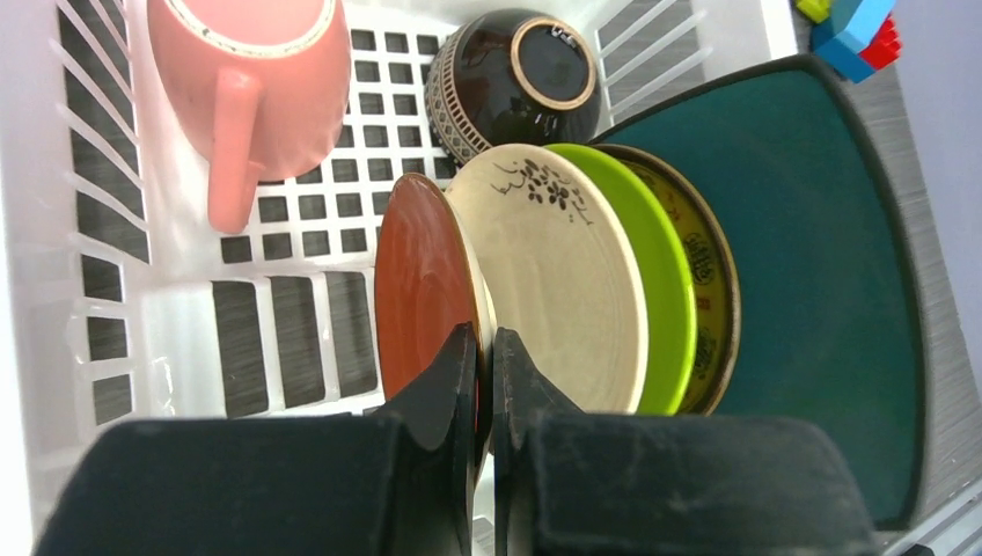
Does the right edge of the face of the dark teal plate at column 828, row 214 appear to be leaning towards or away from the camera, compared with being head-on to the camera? Towards.
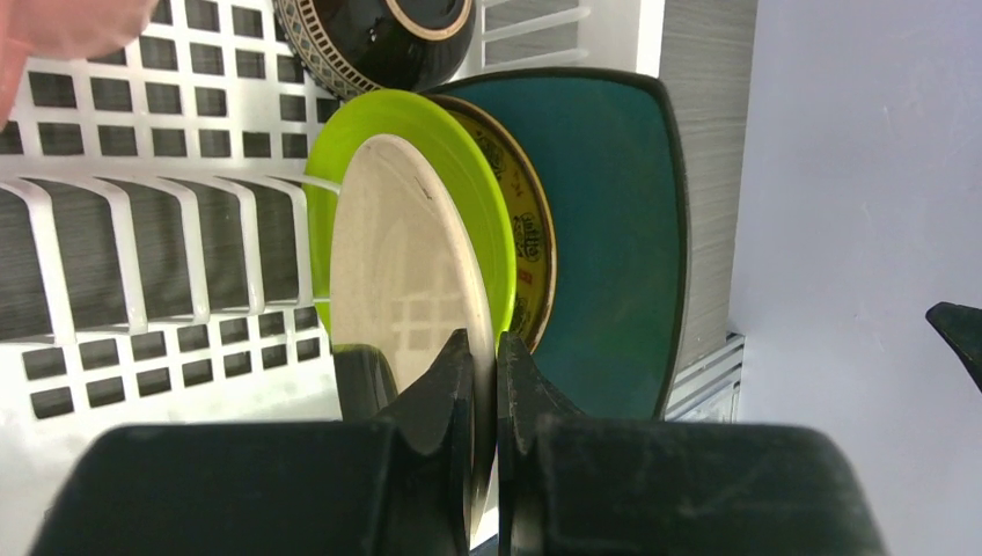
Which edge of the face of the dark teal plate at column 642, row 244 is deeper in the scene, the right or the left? Left.
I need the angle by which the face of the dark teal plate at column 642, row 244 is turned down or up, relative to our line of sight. 7 degrees down.
